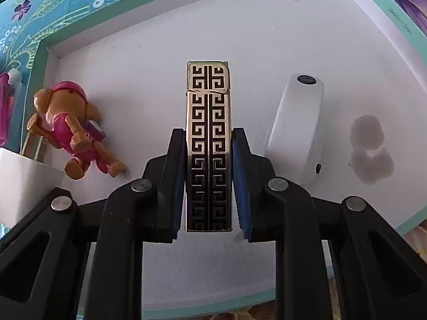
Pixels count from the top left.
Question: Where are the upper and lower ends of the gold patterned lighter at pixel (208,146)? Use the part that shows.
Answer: (207,61) and (208,231)

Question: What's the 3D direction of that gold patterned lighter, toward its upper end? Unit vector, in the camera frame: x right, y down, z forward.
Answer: [-0.02, -1.00, 0.06]

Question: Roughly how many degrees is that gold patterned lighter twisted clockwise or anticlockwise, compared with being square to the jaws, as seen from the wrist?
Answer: Anticlockwise by 1 degree.

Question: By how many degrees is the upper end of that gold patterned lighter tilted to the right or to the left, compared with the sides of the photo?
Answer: To the left by 1 degree.

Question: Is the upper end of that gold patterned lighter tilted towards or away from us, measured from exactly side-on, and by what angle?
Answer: Away from us by 7 degrees.

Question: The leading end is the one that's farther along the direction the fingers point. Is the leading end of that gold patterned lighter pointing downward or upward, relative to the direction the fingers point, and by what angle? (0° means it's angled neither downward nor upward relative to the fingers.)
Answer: Upward by 52 degrees.

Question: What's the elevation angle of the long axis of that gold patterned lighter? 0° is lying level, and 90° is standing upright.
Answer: 10 degrees.

